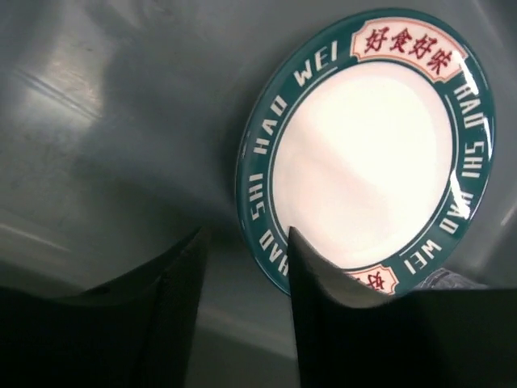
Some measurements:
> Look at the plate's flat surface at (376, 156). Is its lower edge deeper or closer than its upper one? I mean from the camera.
Deeper.
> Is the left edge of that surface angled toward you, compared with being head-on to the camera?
Yes.
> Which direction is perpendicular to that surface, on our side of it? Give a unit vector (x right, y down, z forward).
(0.26, 0.31, -0.92)
